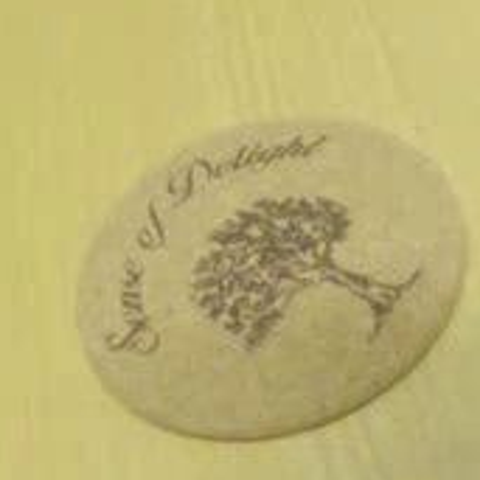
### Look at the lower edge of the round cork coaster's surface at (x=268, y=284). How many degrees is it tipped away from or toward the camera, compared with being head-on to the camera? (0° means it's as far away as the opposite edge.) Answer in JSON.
{"direction": "toward", "degrees": 36}

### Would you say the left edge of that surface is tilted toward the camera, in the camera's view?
no

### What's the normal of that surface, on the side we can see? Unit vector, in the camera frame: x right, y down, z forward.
(-0.26, -0.62, -0.74)

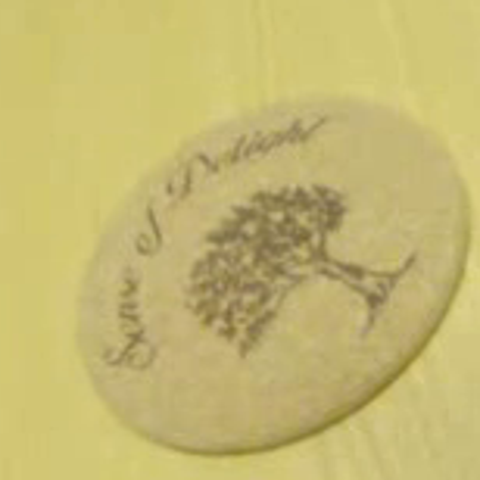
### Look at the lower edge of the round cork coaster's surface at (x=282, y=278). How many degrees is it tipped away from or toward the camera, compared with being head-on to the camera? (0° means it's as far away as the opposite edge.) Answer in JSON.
{"direction": "toward", "degrees": 36}

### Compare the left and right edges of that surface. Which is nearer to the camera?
right

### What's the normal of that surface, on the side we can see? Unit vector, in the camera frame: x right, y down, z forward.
(-0.39, -0.59, -0.71)

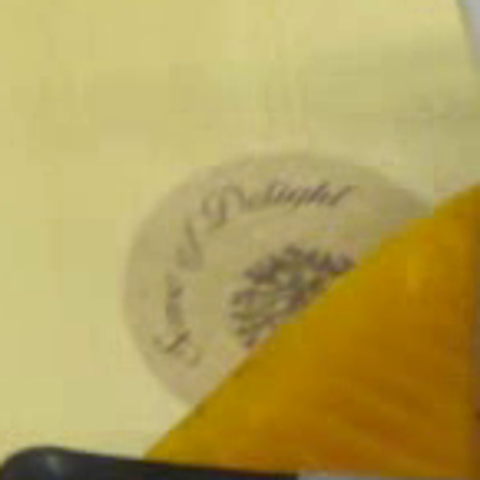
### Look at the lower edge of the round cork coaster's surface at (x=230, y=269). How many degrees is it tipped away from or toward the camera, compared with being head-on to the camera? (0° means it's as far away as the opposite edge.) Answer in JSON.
{"direction": "toward", "degrees": 13}

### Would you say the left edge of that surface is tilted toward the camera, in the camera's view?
no

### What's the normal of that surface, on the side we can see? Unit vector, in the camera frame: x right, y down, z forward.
(-0.26, -0.25, -0.93)

